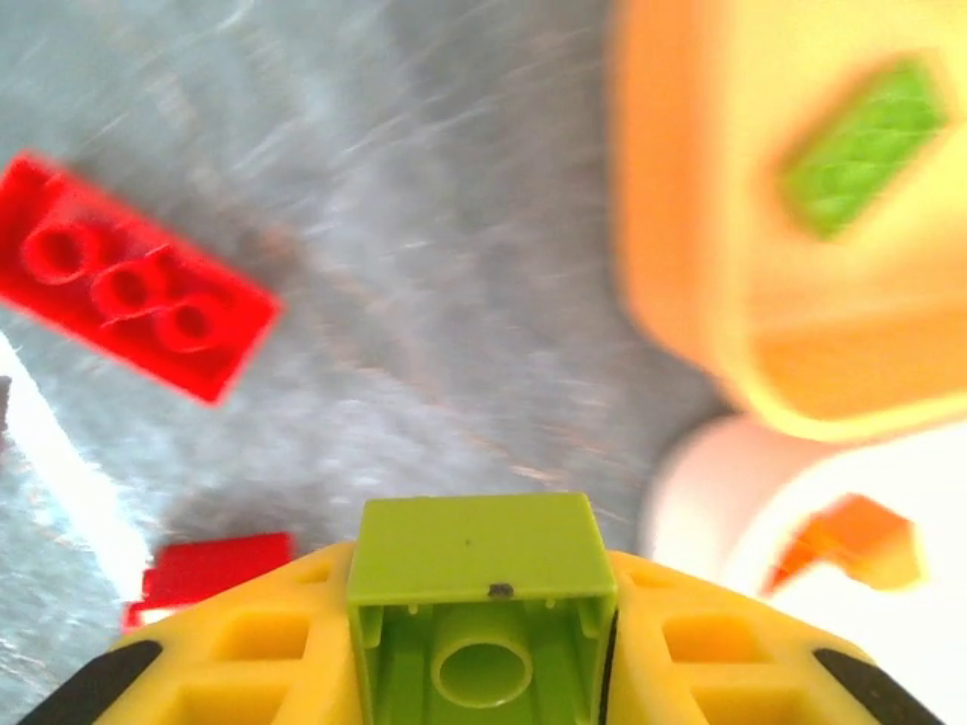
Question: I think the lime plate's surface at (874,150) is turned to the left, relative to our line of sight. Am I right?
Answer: no

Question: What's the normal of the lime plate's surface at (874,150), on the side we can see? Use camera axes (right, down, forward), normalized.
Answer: (0.27, 0.20, -0.94)

